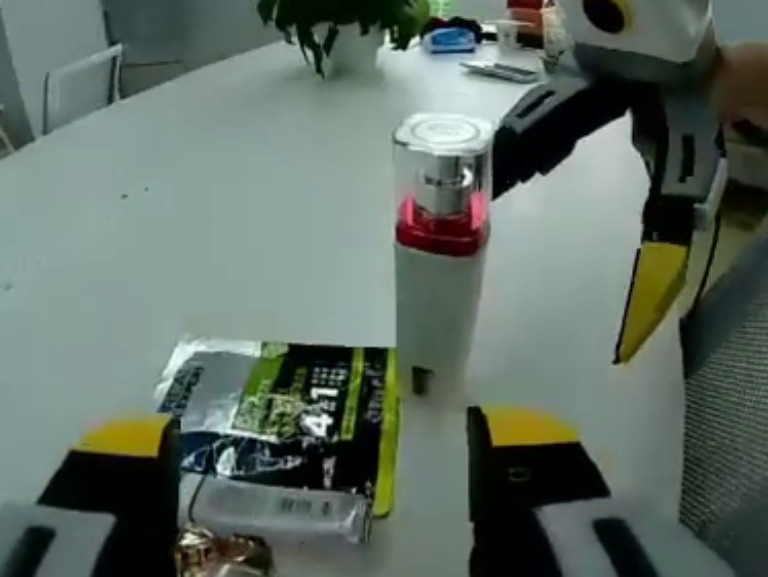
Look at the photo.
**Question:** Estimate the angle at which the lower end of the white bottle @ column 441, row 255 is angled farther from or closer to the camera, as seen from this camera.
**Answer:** farther from the camera by 37 degrees

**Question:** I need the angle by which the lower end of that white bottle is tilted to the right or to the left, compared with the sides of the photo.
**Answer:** to the left by 3 degrees

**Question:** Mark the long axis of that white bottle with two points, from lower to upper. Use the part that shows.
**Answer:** column 430, row 396 and column 443, row 114

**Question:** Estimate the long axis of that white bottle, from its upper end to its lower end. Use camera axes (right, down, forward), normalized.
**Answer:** [0.03, 0.79, 0.61]

